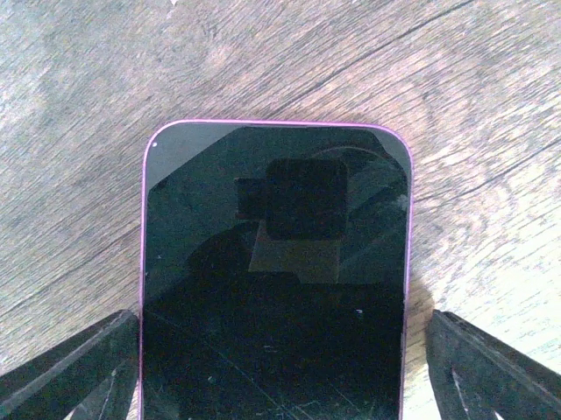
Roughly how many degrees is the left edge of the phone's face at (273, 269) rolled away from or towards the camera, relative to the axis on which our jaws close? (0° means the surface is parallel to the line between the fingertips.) away from the camera by 1 deg
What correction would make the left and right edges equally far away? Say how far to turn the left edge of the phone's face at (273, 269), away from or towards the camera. turn it towards the camera by 2 deg
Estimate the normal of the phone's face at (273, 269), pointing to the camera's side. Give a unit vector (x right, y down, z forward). [-0.02, 0.03, -1.00]
